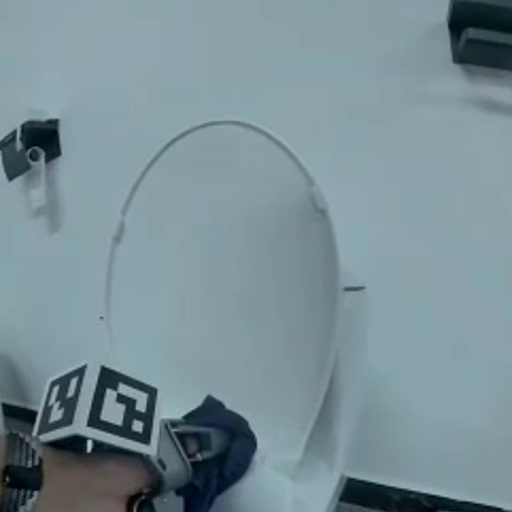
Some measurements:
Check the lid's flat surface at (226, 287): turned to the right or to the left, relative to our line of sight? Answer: Left.
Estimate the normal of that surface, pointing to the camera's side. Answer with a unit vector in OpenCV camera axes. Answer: [-0.38, -0.16, -0.91]
